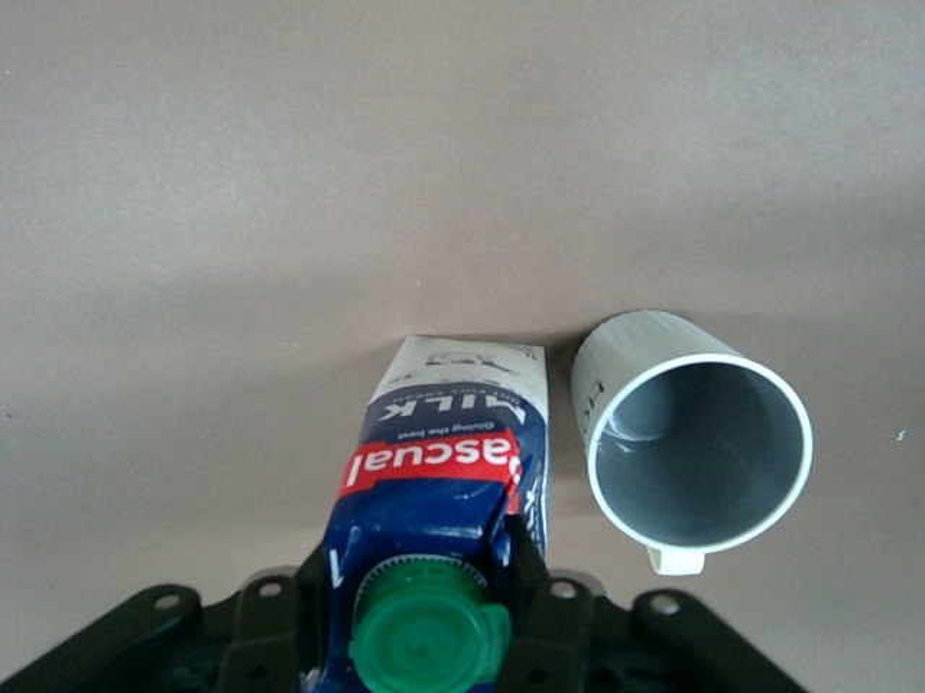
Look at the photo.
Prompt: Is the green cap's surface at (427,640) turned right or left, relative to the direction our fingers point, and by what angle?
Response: right by 4°

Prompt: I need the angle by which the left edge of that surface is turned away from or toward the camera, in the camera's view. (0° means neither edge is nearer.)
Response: toward by 1°

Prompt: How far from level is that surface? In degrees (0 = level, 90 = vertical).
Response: 14°

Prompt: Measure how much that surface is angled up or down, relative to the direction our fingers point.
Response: 0°

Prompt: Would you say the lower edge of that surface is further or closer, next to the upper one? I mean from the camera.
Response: further

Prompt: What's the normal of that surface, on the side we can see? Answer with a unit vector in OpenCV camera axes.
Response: [0.07, 0.08, -0.99]

